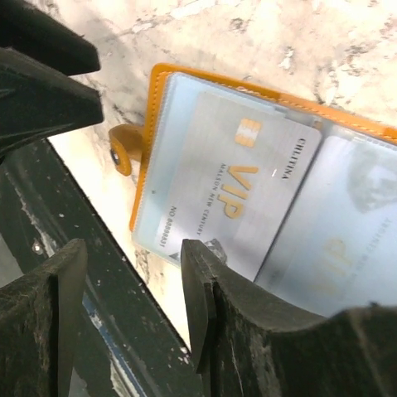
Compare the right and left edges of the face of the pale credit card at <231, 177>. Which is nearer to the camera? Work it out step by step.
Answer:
Normal (right, down, forward): x=-0.45, y=0.23, z=-0.86
Result: the right edge
